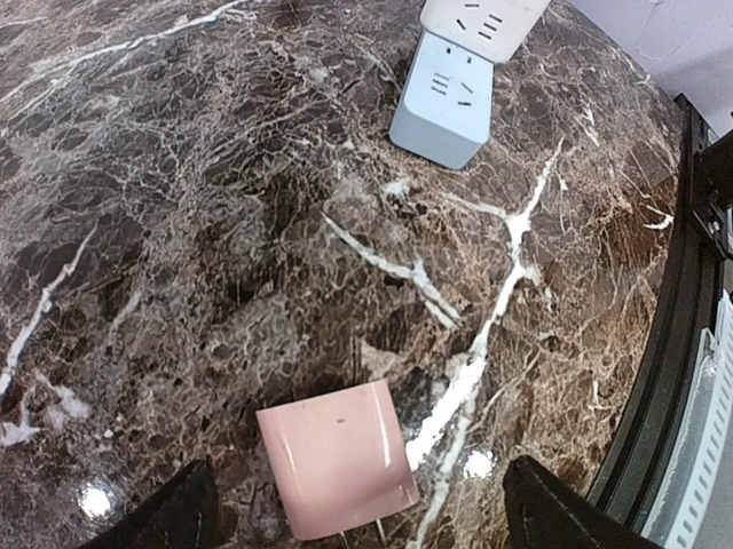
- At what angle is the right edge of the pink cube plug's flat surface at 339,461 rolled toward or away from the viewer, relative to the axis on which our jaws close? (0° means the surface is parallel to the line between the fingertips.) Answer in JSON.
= {"direction": "away", "degrees": 17}
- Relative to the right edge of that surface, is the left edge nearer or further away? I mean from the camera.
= nearer
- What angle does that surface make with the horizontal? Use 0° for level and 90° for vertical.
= 1 deg
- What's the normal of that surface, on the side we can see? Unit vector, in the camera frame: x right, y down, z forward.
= (0.29, -0.35, -0.89)
